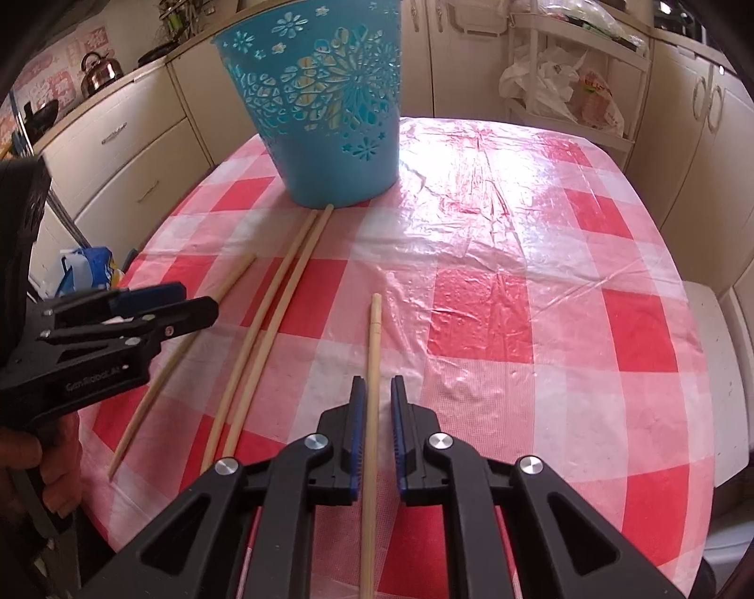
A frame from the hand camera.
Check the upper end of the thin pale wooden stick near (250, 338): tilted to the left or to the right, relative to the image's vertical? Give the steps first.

Ends: upper (314, 210); lower (204, 472)
Result: right

